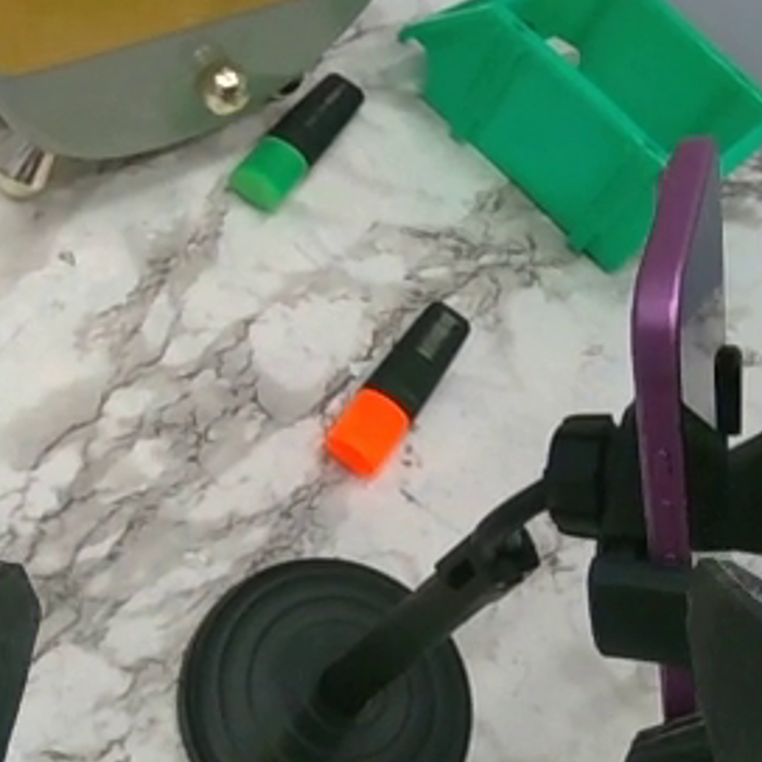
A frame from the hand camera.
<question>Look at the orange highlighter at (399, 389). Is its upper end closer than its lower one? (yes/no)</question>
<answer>No</answer>
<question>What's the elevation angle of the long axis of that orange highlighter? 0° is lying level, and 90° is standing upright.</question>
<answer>1 deg</answer>
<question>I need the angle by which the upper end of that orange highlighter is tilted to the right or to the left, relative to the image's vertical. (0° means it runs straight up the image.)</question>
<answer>35 deg to the right</answer>
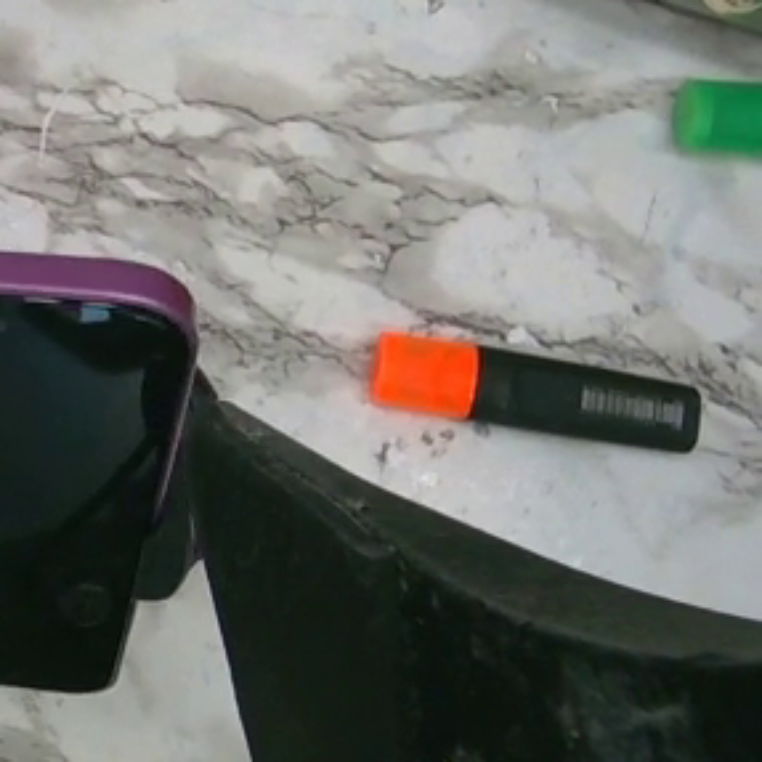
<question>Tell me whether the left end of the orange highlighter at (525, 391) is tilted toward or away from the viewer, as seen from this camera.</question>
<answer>Toward the viewer</answer>
